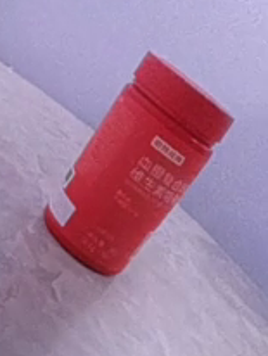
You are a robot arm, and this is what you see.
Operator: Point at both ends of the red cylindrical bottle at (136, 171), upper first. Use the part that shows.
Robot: (194, 83) and (74, 255)
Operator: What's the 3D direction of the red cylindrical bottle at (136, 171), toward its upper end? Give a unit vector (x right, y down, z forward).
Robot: (0.60, -0.78, -0.19)
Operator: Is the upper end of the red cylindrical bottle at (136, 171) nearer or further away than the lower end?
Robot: Nearer.
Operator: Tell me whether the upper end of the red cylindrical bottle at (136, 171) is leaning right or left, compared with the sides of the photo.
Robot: Right.
